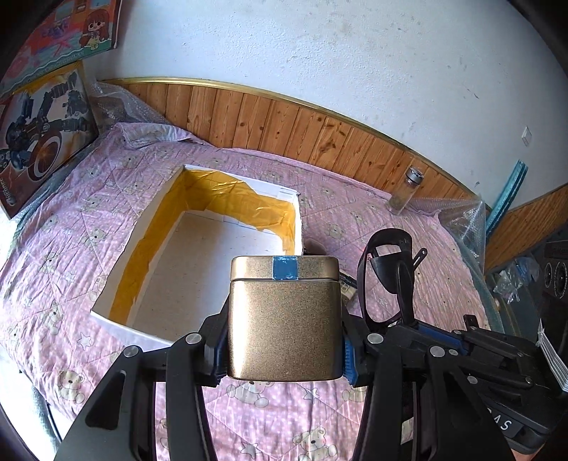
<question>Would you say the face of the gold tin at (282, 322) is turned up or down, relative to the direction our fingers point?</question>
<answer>up</answer>
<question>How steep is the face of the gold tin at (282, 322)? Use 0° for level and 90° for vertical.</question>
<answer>29 deg</answer>
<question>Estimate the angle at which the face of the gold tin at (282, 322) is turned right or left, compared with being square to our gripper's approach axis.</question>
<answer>left by 1 deg</answer>
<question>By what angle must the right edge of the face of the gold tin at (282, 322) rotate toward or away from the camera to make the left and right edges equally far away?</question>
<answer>turn it away from the camera by 1 deg</answer>
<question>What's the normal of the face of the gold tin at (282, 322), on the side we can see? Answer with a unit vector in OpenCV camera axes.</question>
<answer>[0.00, -0.38, -0.93]</answer>
